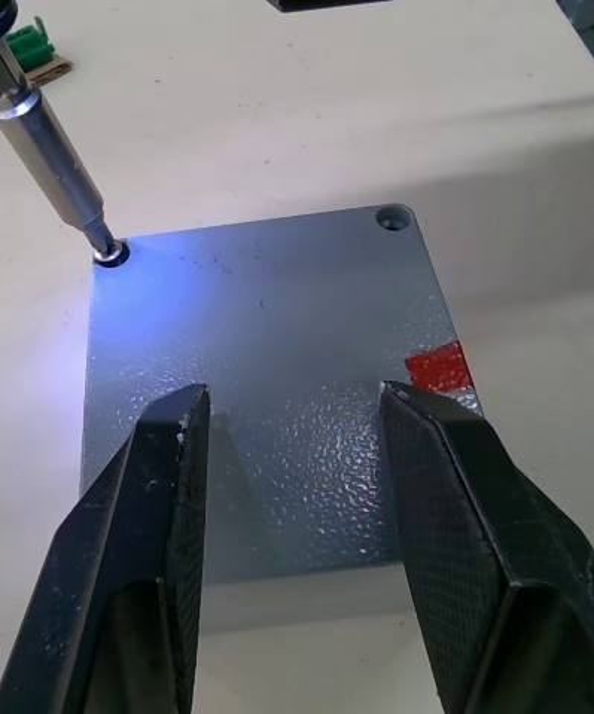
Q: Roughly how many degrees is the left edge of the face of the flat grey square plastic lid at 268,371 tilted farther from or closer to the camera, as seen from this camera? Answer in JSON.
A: {"direction": "farther", "degrees": 3}
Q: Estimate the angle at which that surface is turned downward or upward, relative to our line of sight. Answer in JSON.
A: {"direction": "up", "degrees": 28}
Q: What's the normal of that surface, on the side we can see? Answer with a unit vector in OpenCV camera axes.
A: (0.00, -0.49, -0.87)
